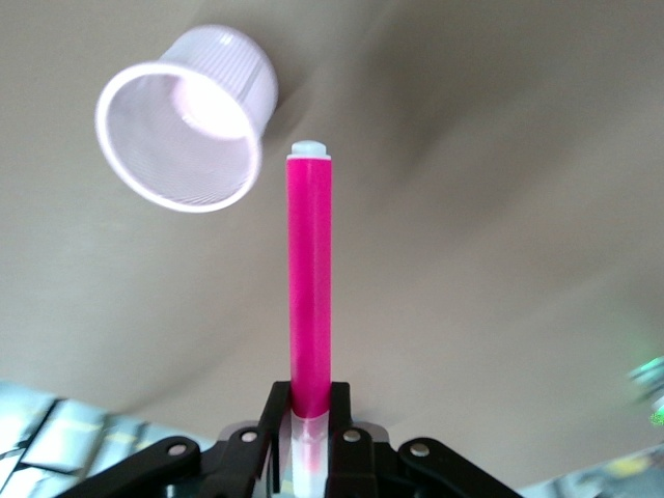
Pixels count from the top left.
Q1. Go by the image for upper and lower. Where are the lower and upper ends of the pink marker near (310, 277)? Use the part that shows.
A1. (310, 418) and (310, 141)

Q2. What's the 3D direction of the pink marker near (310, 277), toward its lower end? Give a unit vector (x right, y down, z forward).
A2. x=-0.01, y=0.97, z=0.24

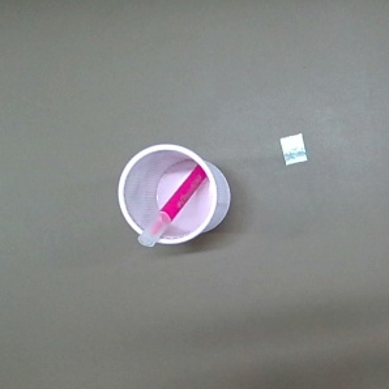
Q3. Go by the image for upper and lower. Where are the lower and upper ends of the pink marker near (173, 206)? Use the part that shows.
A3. (144, 245) and (202, 169)

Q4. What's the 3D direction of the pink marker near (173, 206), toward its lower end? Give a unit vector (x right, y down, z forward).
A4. x=-0.46, y=0.62, z=-0.63

